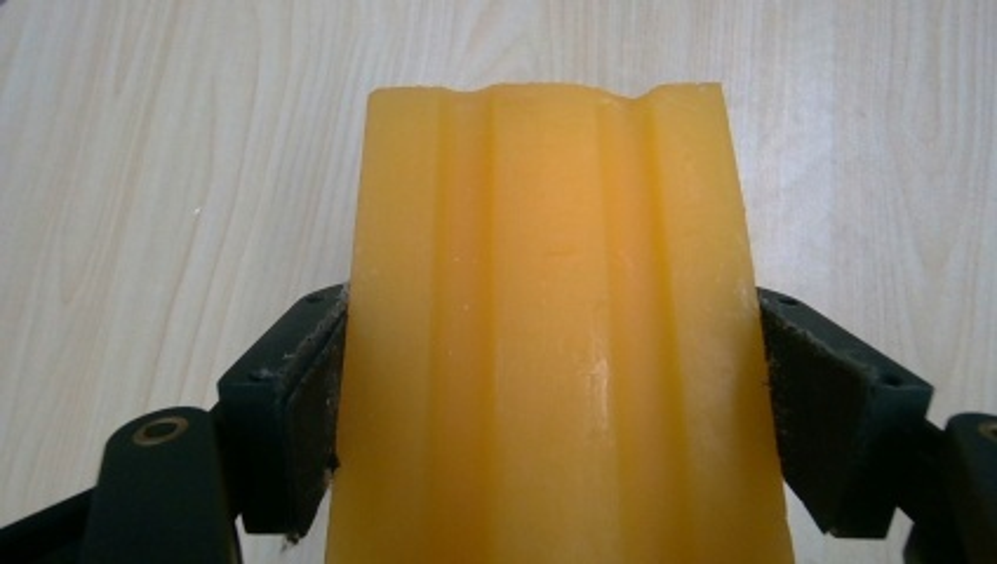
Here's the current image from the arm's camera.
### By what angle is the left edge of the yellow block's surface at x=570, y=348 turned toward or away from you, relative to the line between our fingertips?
1° away

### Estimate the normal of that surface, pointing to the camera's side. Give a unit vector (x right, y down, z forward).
(-0.01, -0.22, -0.98)

